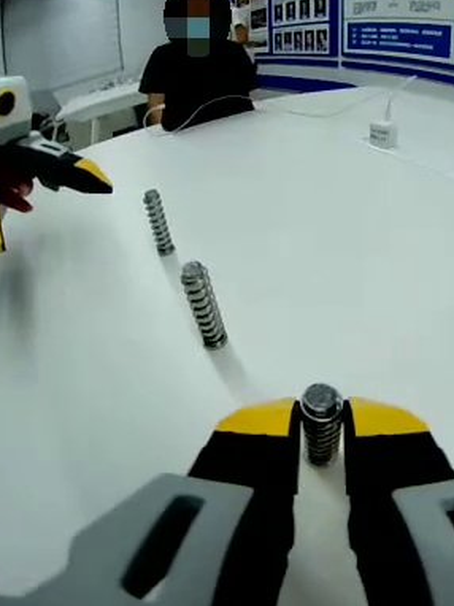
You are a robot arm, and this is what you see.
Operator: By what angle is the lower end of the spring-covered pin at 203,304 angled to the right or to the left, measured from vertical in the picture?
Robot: 18 degrees to the right.
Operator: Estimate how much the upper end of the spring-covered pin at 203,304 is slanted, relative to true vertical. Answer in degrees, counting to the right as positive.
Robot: -1
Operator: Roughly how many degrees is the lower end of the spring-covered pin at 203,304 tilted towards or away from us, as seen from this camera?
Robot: 42 degrees away from us.
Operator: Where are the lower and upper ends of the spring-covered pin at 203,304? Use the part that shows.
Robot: 218,347 and 190,261
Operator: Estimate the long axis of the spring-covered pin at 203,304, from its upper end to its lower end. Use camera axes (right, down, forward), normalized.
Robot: x=0.19, y=0.72, z=0.67
